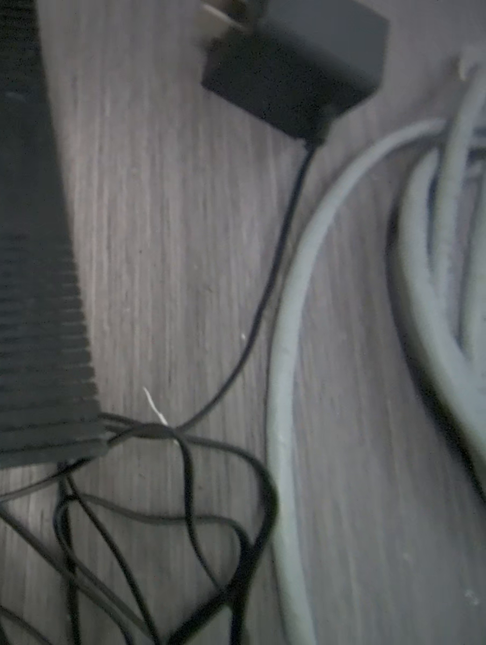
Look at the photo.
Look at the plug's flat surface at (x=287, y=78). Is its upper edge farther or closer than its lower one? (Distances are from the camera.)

Closer

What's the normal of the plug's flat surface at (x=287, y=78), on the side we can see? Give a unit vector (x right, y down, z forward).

[-0.10, 0.89, -0.46]

